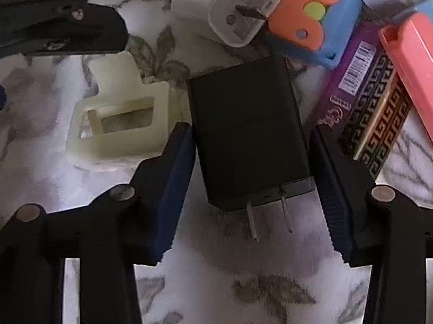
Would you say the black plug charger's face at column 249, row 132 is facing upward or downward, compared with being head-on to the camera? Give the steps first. Normal (right, down, forward): [-0.34, -0.21, -0.92]
Result: up
